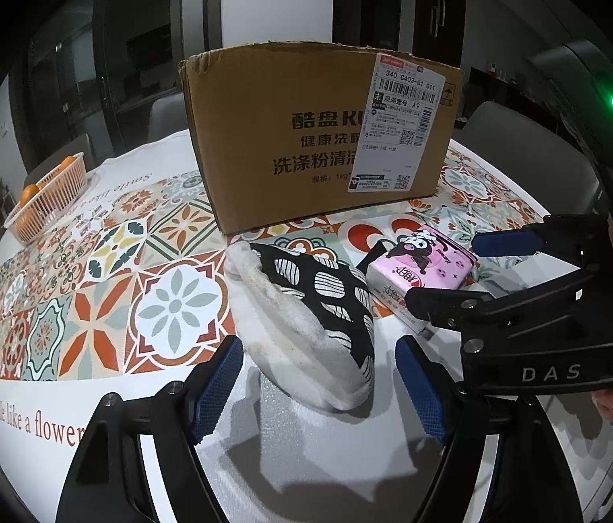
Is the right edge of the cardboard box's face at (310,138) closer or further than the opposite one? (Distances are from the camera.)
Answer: further
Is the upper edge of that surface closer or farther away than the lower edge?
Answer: closer
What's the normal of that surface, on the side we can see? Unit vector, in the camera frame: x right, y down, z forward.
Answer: x=0.31, y=0.70, z=-0.64
